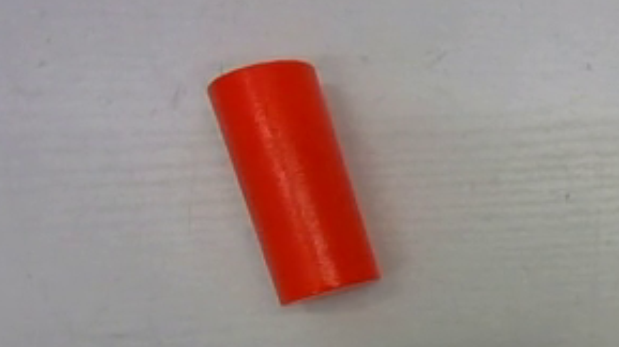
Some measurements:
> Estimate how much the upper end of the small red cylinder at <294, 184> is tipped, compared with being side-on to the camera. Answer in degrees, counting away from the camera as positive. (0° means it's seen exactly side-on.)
8
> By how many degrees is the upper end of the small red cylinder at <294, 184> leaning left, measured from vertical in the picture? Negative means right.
18
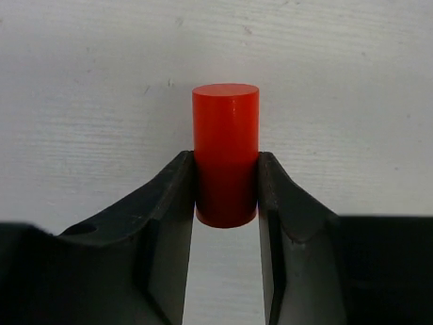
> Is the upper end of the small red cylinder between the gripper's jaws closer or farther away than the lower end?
closer
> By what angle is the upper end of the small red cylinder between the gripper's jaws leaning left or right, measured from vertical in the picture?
1 deg right
